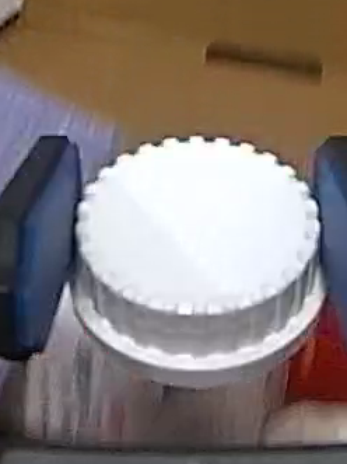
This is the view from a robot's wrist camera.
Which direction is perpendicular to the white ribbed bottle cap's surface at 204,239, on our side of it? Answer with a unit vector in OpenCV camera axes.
x=0.00, y=-0.70, z=-0.71
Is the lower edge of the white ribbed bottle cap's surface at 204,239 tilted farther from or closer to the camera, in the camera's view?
closer to the camera
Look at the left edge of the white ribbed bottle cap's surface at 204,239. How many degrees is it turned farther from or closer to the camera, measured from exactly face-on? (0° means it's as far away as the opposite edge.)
1° closer to the camera
